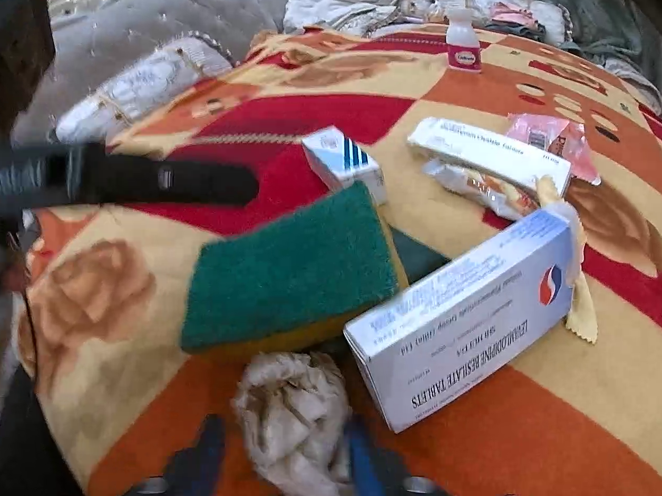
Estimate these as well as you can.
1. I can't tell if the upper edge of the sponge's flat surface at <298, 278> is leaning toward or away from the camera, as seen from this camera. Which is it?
away
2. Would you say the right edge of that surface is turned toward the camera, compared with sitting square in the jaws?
yes
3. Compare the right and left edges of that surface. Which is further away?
left
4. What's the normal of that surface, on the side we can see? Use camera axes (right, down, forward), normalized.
(-0.40, -0.59, -0.70)
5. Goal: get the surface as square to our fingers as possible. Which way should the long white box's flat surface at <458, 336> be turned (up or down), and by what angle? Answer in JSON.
{"turn": "up", "degrees": 13}
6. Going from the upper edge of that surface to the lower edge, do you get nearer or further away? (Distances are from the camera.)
further away
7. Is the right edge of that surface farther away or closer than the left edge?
farther away
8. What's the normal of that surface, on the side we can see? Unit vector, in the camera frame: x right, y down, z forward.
(0.34, 0.21, -0.92)
